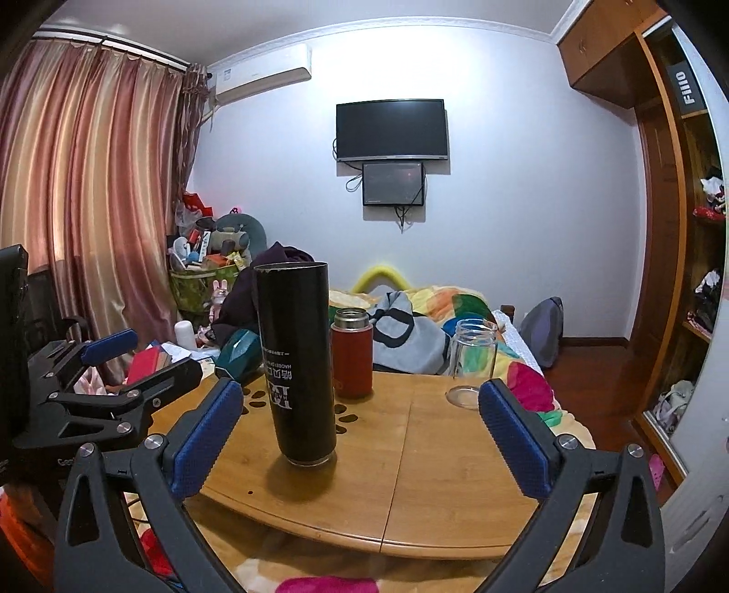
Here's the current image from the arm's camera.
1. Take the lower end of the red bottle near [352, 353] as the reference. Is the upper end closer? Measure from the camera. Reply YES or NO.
YES
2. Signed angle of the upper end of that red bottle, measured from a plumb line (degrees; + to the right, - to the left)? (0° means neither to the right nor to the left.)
1
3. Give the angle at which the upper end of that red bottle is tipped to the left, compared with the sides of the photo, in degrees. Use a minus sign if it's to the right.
-1
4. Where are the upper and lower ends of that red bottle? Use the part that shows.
[353, 307] and [351, 398]
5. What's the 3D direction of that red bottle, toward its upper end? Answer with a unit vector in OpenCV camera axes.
[0.02, -0.99, -0.14]
